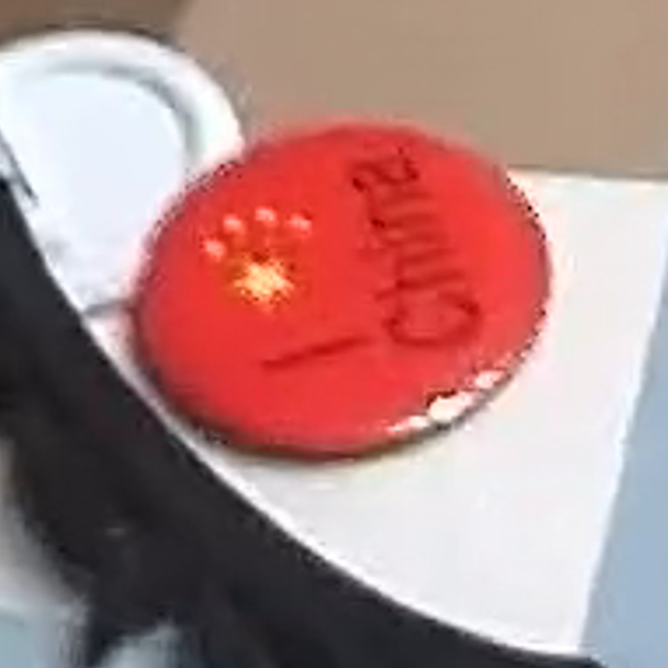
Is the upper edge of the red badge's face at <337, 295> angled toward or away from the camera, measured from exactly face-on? Away.
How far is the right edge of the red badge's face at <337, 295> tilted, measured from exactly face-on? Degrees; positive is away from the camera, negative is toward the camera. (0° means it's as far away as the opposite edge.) -4
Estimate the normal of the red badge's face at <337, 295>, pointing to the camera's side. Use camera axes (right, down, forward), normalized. x=-0.06, y=-0.58, z=-0.81
